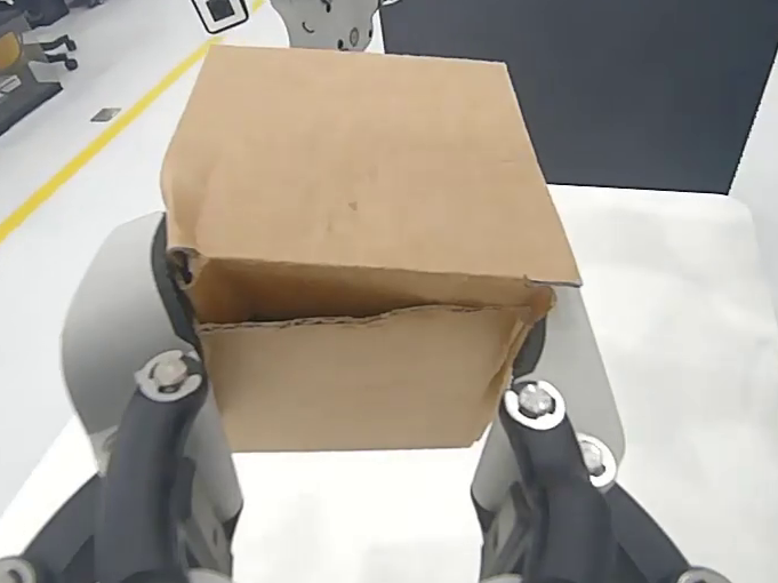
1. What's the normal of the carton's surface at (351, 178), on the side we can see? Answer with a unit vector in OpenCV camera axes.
x=0.13, y=-0.60, z=-0.79
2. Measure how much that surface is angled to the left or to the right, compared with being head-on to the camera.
To the right by 7 degrees
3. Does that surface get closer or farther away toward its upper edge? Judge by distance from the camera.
Farther away
